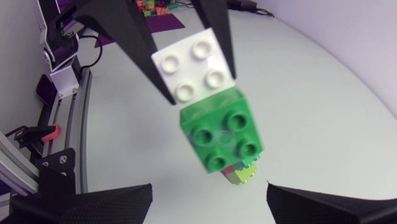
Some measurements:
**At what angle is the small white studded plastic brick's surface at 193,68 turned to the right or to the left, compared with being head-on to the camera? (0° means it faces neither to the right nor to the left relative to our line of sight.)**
to the left by 2°

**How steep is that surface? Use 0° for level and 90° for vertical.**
62°

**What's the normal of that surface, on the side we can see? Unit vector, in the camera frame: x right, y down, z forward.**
x=-0.01, y=0.29, z=-0.96

